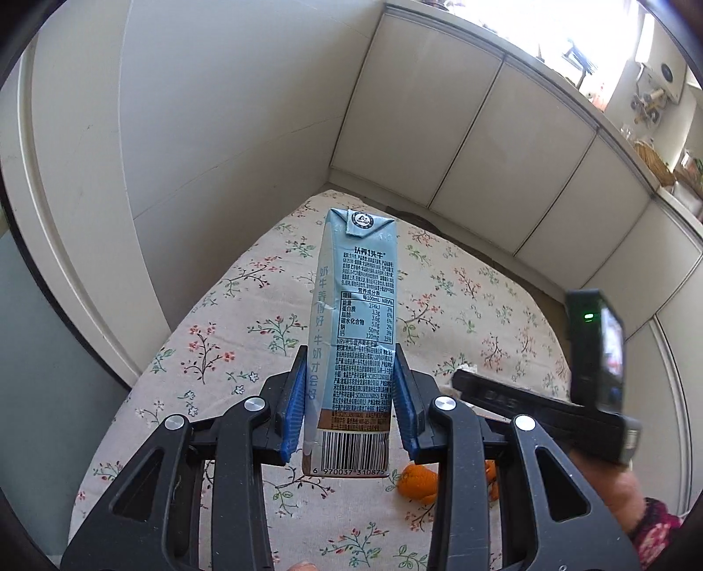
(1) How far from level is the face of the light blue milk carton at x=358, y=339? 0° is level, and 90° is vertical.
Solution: 24°.
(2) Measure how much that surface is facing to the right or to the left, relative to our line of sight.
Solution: To the right by 16°.
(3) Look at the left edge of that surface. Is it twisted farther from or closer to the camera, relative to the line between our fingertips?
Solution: Closer to the camera.
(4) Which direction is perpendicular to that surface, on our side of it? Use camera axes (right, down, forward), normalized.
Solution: (0.25, -0.26, -0.93)
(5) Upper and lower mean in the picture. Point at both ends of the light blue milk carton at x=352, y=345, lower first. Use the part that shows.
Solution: x=342, y=478 and x=361, y=210
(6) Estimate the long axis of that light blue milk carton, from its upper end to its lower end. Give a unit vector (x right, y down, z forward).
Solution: (-0.07, 0.96, -0.28)
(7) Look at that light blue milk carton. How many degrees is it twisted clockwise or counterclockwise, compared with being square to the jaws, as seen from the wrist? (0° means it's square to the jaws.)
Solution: Clockwise by 4°.
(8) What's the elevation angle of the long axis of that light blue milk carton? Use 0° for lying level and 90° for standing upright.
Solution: 25°.
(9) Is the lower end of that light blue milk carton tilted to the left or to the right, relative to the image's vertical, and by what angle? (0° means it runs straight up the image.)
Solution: To the left by 4°.
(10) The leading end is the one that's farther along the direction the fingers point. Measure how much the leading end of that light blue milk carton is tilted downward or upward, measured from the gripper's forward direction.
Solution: Upward by 59°.
